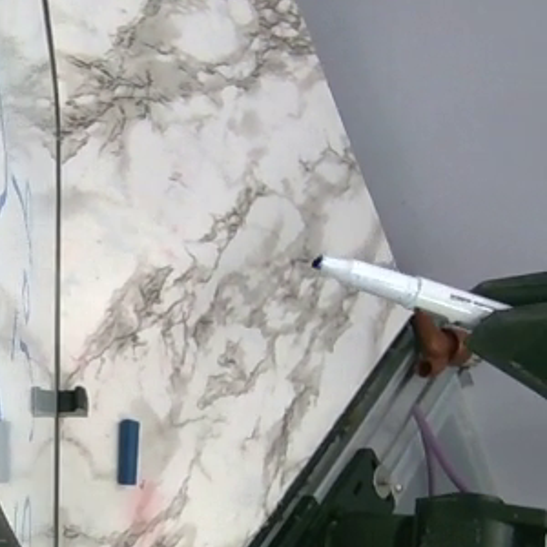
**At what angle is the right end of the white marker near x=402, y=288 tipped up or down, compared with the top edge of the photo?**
Down by 18 deg.

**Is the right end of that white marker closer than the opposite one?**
Nope.

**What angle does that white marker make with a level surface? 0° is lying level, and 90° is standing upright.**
35 deg.

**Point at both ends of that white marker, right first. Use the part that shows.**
x=500, y=320 and x=314, y=260

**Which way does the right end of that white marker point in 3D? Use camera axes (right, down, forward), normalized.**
(0.91, 0.34, 0.23)

